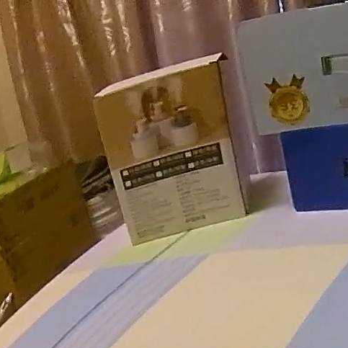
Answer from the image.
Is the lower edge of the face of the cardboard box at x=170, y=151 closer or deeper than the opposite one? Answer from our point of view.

deeper

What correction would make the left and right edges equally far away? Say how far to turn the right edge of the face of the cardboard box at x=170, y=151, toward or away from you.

turn it 11 deg away from me

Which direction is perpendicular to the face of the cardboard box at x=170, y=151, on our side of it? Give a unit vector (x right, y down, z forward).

[-0.18, 0.22, -0.96]

